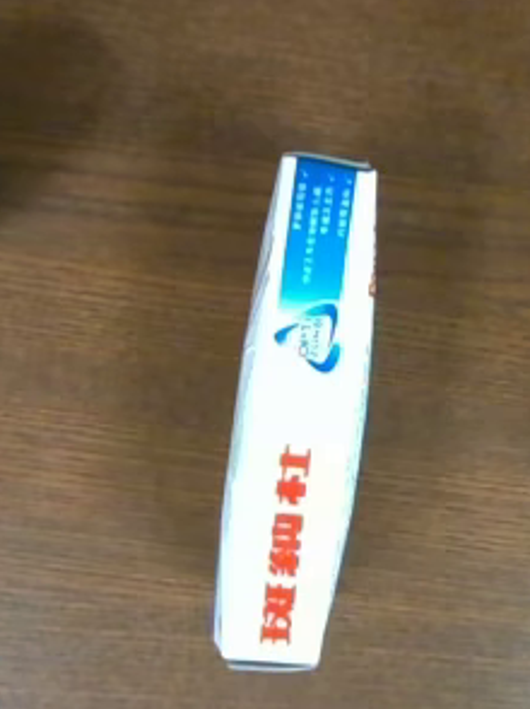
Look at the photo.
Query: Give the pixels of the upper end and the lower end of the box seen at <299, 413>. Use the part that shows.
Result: <330, 158> and <268, 672>
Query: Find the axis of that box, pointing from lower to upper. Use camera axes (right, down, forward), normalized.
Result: x=0.12, y=-0.99, z=0.03
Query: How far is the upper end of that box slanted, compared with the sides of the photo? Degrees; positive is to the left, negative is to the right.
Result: -7
